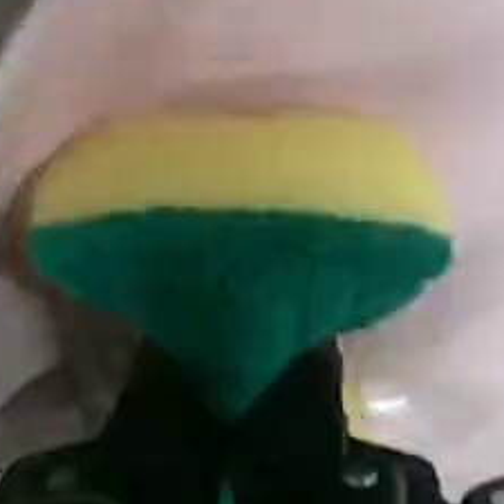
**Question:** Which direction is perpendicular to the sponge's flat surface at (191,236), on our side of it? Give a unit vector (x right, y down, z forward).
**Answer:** x=-0.07, y=-0.28, z=-0.96

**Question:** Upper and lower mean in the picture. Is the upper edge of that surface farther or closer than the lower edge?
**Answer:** farther

